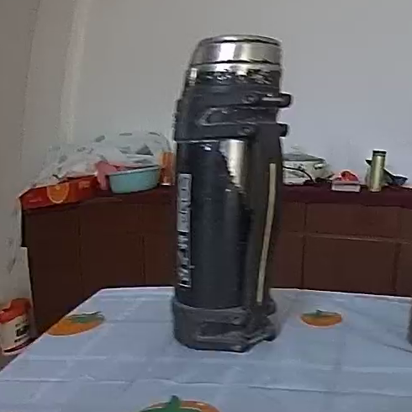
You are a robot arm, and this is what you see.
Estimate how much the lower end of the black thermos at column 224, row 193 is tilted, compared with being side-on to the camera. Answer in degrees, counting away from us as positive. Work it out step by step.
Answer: Ends: lower column 226, row 353; upper column 241, row 35
Axis, upper to lower (right, down, forward): (0.03, 0.99, 0.11)
Result: 6
